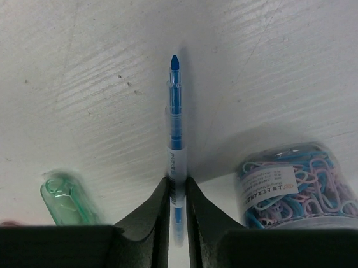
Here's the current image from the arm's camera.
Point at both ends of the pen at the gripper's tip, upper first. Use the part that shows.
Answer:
(x=174, y=55) and (x=178, y=243)
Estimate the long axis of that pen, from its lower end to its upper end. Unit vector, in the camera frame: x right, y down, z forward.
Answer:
[-0.01, -0.80, -0.60]
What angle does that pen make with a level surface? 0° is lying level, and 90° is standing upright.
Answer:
2°
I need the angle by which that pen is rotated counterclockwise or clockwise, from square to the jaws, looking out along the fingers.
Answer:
0°
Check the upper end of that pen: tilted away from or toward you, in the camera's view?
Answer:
Toward me
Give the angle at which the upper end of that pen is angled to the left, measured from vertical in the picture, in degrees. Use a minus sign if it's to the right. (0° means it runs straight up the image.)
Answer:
1
